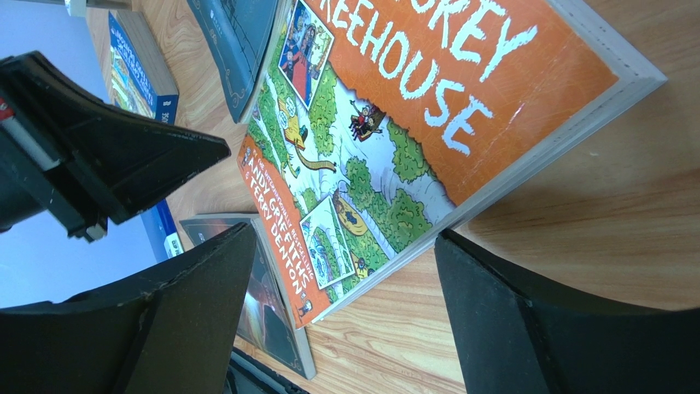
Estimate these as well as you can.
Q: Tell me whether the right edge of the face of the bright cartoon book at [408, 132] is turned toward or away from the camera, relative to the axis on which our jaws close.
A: toward
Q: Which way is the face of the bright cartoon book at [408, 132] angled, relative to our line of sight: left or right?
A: left
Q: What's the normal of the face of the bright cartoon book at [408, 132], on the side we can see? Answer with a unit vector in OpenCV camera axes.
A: [-0.75, 0.20, -0.63]
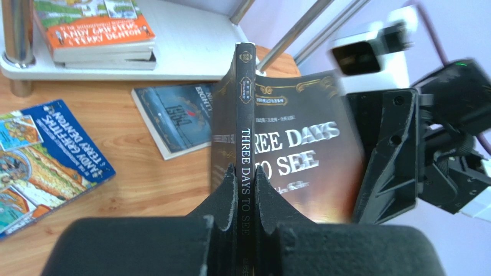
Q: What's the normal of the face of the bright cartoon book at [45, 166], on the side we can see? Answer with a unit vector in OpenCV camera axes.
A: [0.61, -0.41, -0.68]
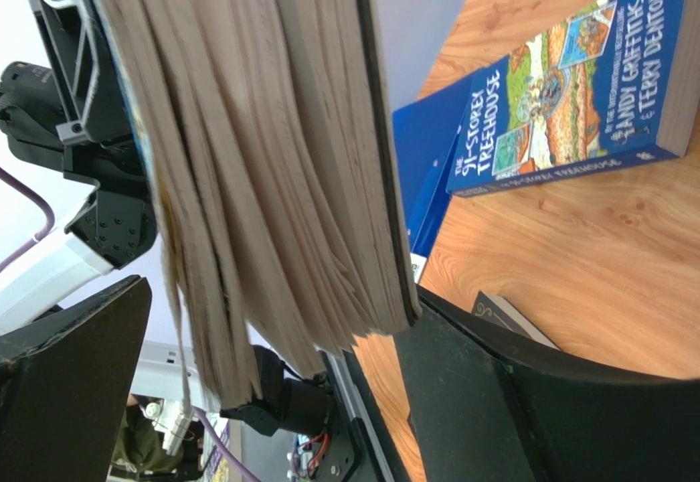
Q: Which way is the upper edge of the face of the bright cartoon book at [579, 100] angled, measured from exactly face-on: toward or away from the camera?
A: away
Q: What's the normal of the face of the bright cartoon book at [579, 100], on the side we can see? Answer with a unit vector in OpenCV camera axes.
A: [-0.88, -0.29, -0.38]
